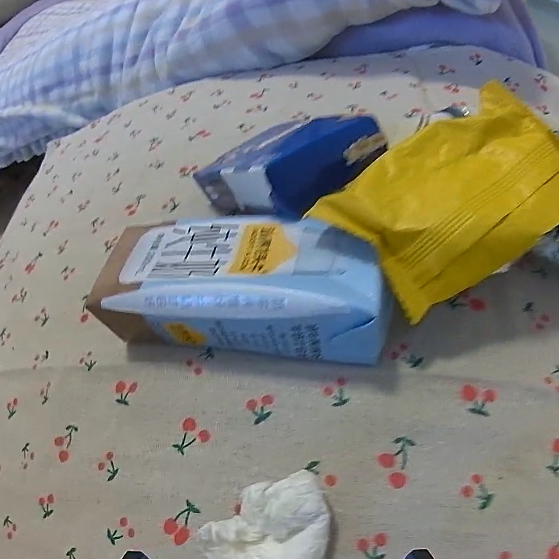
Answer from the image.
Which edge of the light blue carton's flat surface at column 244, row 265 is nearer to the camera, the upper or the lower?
lower

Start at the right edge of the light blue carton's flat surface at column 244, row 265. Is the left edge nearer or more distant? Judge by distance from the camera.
more distant

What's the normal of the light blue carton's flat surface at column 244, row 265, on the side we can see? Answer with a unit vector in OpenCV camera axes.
x=-0.20, y=-0.64, z=-0.74

